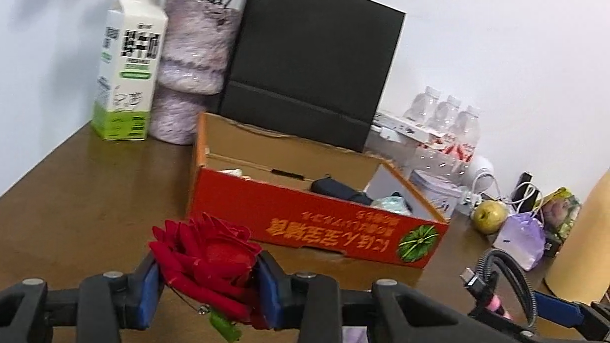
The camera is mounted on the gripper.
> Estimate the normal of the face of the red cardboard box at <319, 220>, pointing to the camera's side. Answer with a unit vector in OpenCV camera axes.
[0.22, 0.43, -0.87]
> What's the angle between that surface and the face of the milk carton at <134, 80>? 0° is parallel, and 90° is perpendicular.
34°
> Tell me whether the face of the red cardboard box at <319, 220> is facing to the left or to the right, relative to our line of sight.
to the right
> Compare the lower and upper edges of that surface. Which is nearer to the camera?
the upper edge
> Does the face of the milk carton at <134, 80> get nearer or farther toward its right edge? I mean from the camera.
farther
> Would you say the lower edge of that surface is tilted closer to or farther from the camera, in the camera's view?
farther from the camera
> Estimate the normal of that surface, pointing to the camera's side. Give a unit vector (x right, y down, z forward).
[0.71, 0.43, -0.55]
